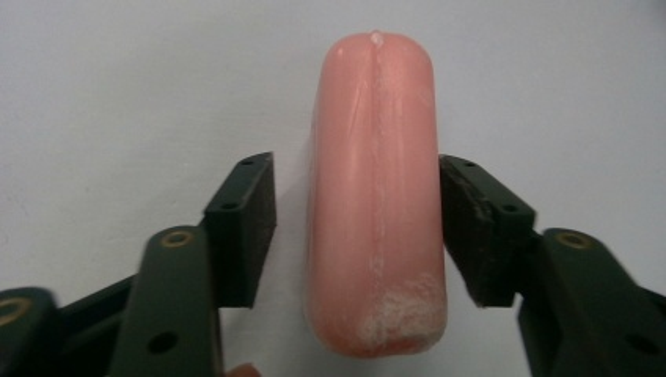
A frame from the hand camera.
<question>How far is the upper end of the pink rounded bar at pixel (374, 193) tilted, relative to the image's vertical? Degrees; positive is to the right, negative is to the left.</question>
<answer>-1</answer>
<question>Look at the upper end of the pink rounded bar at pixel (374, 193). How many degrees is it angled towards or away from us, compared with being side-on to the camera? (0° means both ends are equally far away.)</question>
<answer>18 degrees away</answer>
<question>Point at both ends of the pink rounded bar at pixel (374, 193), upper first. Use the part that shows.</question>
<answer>(370, 32) and (378, 357)</answer>
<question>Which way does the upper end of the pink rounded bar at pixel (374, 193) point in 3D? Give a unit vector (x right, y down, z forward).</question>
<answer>[0.01, -0.96, 0.27]</answer>
